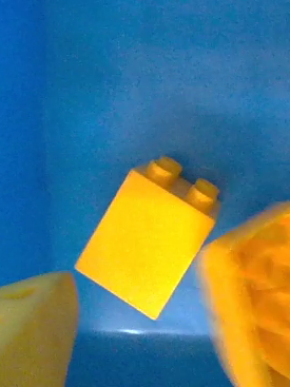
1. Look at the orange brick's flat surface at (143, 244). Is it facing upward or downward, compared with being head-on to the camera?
down
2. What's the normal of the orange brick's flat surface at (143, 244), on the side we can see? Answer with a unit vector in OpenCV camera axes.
[-0.16, 0.15, -0.98]
